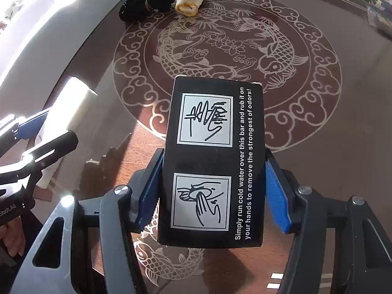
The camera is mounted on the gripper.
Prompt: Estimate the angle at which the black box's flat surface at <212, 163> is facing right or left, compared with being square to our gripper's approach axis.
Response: right by 3 degrees

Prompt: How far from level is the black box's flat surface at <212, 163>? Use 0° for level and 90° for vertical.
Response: 8 degrees

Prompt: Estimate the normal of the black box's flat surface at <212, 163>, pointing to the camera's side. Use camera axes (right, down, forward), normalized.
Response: x=-0.03, y=-0.17, z=-0.99

